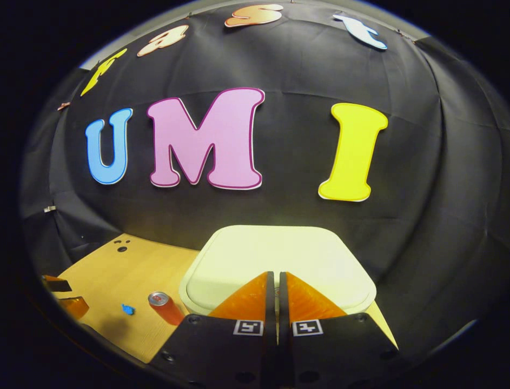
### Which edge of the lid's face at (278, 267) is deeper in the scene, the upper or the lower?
The upper edge

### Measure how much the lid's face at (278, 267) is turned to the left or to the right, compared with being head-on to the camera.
3° to the right

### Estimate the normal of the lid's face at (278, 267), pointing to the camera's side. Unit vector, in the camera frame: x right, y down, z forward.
[0.00, -0.98, -0.22]

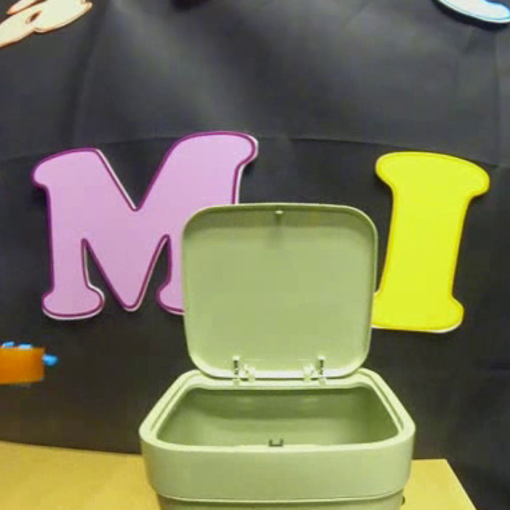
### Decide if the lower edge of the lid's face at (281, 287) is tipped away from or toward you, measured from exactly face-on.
Away from me

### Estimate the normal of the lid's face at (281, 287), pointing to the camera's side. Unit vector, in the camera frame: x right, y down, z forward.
[-0.06, 0.10, -0.99]

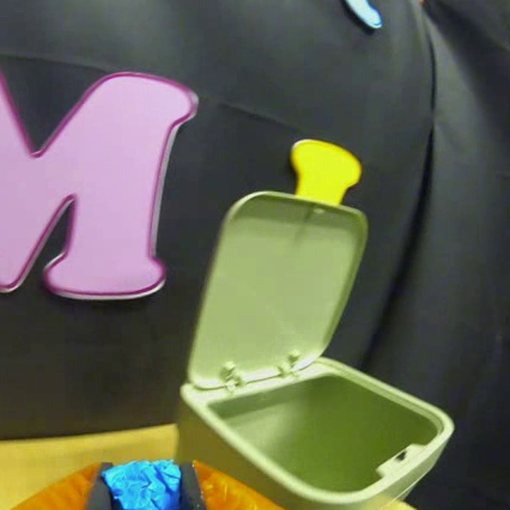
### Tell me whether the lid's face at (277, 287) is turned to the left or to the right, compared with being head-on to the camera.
To the right

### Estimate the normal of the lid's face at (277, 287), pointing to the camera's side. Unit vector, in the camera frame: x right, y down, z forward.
[0.64, 0.24, -0.73]

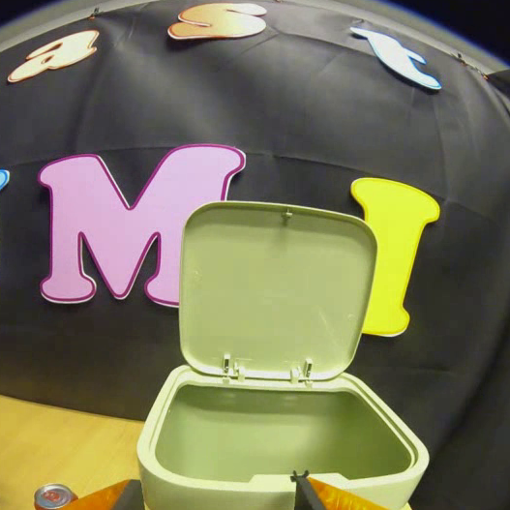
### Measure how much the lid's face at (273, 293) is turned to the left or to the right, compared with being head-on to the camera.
8° to the right

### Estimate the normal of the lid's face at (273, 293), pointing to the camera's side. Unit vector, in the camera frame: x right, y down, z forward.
[0.08, 0.08, -0.99]

